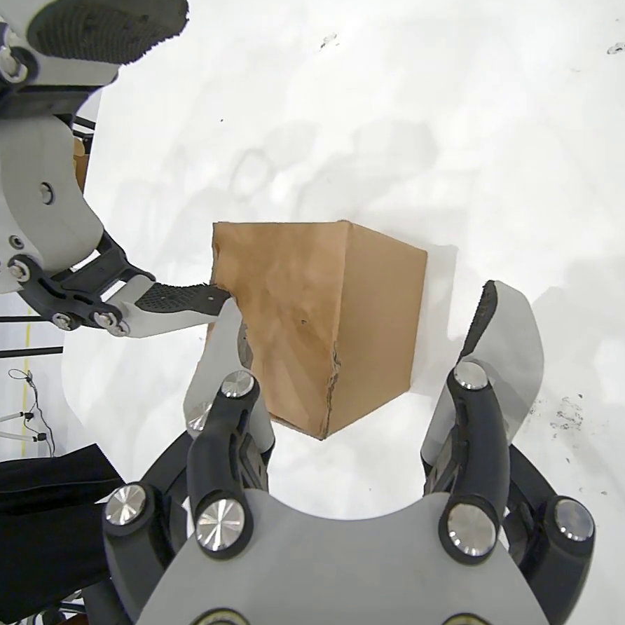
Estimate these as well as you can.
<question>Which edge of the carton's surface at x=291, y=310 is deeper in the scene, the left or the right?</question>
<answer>Left.</answer>
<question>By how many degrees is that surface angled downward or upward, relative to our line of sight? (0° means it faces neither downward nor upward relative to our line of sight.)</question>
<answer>Down by 7°.</answer>
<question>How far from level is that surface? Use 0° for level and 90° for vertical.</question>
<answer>4°.</answer>
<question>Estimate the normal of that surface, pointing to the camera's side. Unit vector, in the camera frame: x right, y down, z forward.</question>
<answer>(-0.68, 0.09, -0.73)</answer>
